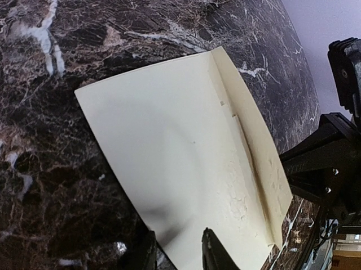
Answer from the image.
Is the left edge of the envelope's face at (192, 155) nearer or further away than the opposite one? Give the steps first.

Normal (right, down, forward): [0.62, -0.13, -0.78]
Result: Nearer.

